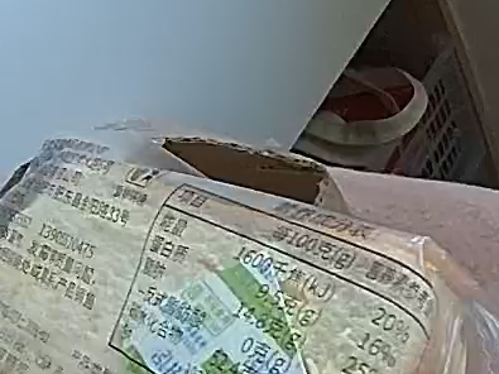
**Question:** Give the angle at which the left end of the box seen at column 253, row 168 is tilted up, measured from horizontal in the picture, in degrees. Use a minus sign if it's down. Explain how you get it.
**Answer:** Ends: left column 159, row 144; right column 347, row 193
Result: 15

